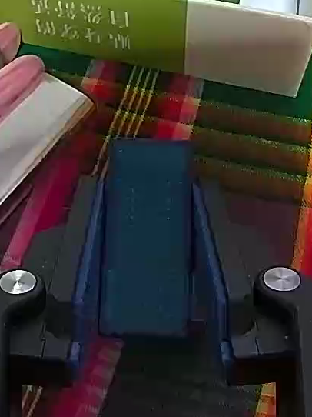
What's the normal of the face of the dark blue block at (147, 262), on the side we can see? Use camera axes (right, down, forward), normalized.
x=-0.04, y=-0.48, z=-0.88
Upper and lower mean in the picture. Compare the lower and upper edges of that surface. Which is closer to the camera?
The lower edge
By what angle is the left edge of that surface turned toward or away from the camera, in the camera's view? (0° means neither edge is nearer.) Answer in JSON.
{"direction": "away", "degrees": 3}
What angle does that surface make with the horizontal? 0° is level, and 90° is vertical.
7°
